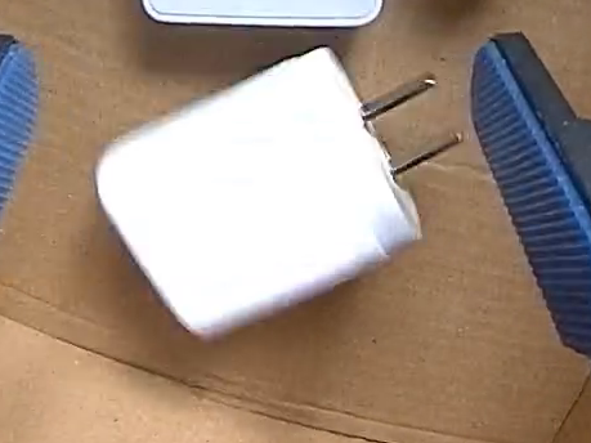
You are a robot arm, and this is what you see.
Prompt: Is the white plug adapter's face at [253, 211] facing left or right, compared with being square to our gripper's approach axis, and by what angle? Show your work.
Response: Normal (right, down, forward): [-0.09, 0.28, -0.95]
Fingers: [-0.04, -0.68, 0.74]
Result: Left by 9°.

